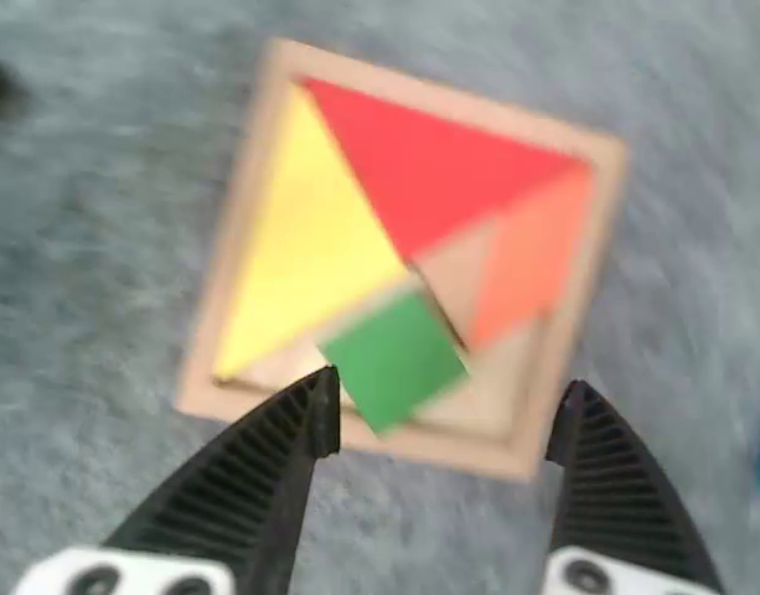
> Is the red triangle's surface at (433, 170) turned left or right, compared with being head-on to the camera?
right
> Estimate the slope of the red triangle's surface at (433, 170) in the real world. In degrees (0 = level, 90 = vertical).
1 degree
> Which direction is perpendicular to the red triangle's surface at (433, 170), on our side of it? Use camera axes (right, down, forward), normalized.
[0.09, 0.09, -0.99]
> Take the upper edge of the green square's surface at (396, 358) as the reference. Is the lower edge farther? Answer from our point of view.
yes
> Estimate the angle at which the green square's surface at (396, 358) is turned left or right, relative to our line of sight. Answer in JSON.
{"direction": "right", "degrees": 6}
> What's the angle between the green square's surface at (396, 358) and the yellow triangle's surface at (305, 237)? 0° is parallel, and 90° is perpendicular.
1 degree
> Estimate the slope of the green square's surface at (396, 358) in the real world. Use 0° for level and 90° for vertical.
1 degree
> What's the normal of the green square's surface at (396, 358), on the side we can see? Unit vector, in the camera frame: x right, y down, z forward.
[0.08, 0.13, -0.99]
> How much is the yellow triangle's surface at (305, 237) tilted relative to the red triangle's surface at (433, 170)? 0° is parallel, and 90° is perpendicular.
3 degrees
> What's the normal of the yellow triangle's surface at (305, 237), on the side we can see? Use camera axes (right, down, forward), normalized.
[0.10, 0.15, -0.98]
